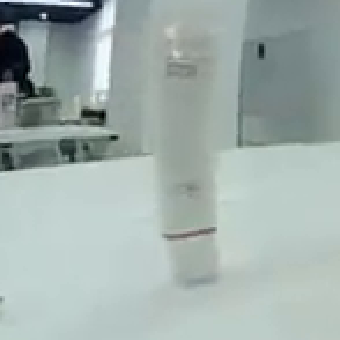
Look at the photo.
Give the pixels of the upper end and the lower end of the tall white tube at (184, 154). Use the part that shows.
(188, 24) and (195, 284)

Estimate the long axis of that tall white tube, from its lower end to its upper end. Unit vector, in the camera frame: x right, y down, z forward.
[-0.05, -0.99, -0.10]

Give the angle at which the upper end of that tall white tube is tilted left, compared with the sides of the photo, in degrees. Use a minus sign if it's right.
2

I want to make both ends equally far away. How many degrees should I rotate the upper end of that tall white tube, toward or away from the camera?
Turn it away from the camera by 5°

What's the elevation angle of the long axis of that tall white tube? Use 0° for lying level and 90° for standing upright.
89°

